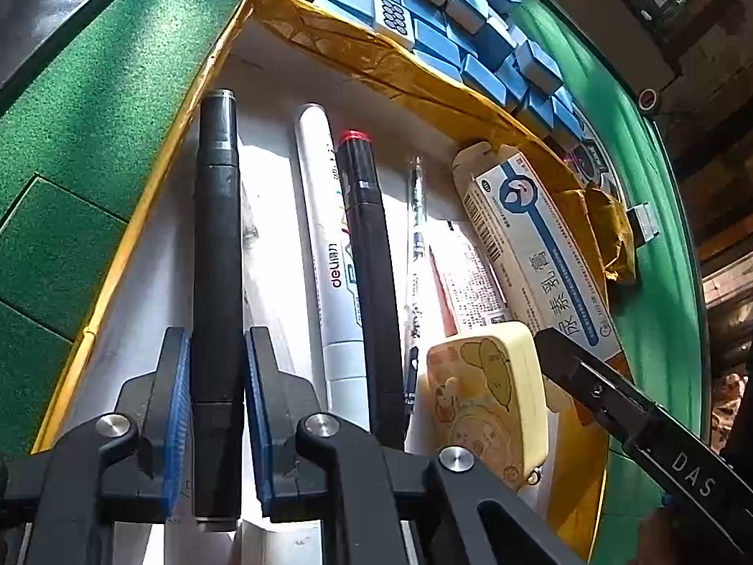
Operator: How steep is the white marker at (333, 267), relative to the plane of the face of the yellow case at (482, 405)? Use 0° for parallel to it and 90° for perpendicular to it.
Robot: 11°
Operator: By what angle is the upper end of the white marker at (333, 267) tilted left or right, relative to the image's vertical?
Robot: 7° left
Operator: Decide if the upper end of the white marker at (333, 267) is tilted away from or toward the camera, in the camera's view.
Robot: away
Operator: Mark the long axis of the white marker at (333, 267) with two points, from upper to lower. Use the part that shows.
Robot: (306, 104) and (348, 431)
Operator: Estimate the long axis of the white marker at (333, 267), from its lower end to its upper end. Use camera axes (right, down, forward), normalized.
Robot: x=-0.16, y=-0.95, z=0.26
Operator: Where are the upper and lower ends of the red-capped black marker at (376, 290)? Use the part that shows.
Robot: (349, 131) and (389, 451)
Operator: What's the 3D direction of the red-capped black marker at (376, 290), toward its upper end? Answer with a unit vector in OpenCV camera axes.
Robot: x=-0.14, y=-0.95, z=0.27
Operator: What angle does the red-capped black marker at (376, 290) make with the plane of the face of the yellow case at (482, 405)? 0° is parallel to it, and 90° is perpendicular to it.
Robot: 12°
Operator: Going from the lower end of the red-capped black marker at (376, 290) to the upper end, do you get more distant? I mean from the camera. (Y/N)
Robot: Y
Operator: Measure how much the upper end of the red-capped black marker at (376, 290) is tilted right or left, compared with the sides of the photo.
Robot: 7° left
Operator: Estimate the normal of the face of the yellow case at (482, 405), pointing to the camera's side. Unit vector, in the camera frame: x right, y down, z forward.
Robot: x=-0.77, y=0.16, z=-0.62
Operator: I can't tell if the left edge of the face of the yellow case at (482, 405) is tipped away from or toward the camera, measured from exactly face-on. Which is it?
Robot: away
